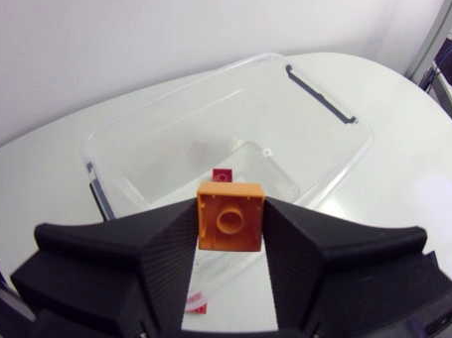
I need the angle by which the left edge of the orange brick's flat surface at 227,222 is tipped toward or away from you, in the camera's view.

away from me by 3°

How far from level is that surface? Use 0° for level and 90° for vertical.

41°

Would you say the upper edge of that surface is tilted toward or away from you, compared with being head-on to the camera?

toward me

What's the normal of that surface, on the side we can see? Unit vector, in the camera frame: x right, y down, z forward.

x=-0.05, y=0.21, z=-0.98

